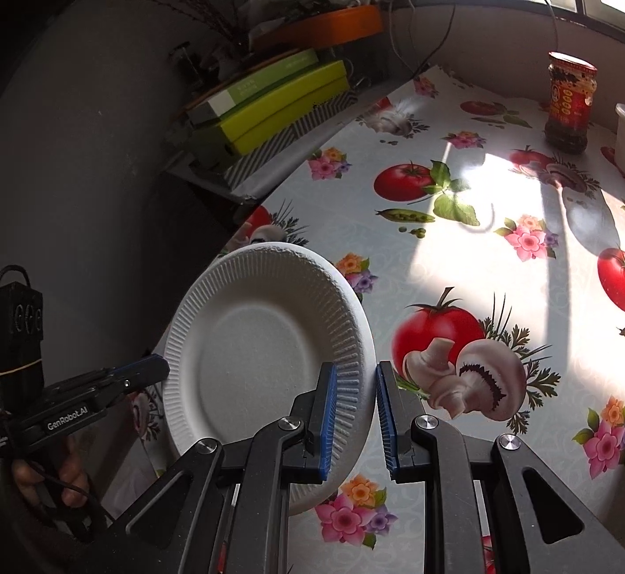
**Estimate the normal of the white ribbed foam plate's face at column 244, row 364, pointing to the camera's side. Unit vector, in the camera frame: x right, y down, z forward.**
x=-0.44, y=-0.38, z=-0.81

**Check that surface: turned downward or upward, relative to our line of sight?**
Up

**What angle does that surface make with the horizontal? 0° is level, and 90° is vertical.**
9 degrees

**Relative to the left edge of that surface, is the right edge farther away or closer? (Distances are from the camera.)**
Closer

